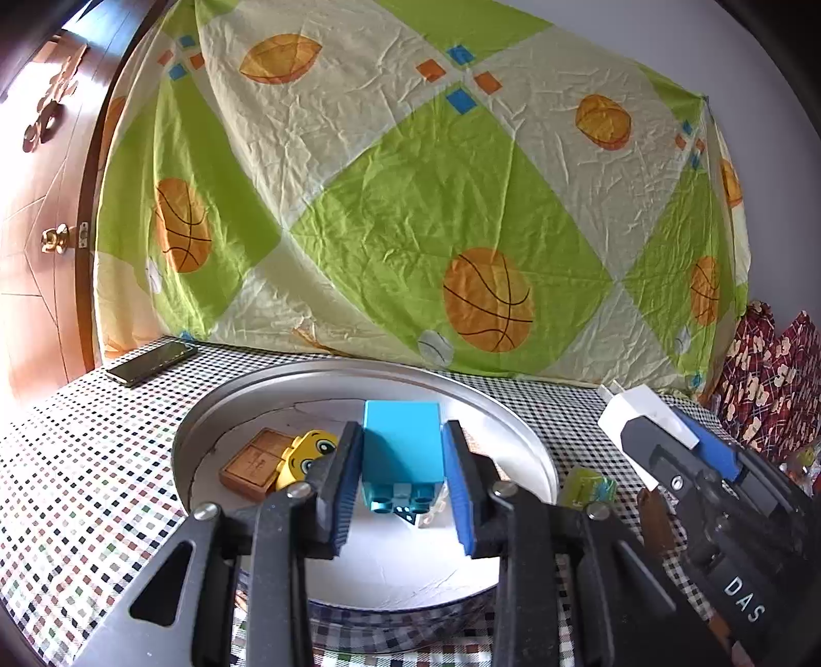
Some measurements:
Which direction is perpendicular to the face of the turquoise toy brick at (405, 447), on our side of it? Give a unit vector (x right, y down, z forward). (0.03, -0.66, -0.75)
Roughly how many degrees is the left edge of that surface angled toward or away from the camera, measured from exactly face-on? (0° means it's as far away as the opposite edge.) 1° toward the camera
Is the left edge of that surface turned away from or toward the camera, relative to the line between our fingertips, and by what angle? 0°
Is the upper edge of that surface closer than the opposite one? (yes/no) no
